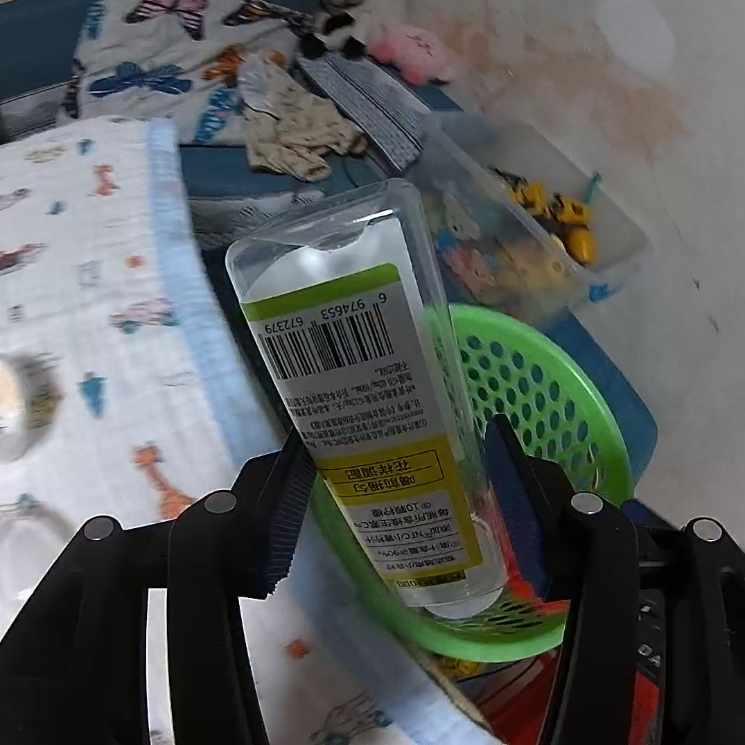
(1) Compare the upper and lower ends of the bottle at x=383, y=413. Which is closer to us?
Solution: The upper end.
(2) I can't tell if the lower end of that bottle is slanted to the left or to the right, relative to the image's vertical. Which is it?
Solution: To the right.
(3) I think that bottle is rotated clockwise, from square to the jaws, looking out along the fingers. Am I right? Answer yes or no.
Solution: No.
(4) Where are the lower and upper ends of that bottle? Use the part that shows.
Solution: x=465, y=618 and x=310, y=203
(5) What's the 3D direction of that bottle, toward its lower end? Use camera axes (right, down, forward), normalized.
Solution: (0.32, 0.88, 0.35)
